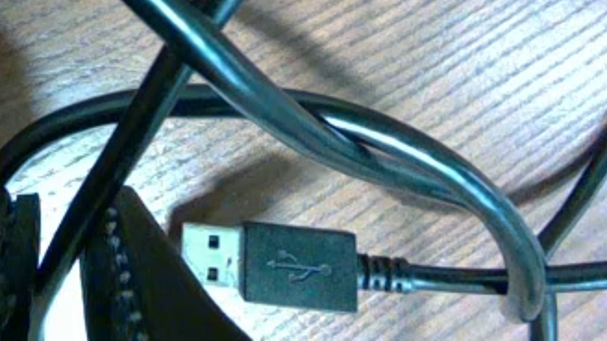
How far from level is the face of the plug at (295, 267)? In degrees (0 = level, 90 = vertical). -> 18°.
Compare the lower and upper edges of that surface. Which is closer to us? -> Upper.
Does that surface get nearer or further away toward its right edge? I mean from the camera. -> Further away.
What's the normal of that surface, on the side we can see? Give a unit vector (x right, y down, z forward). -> [0.43, 0.10, -0.90]
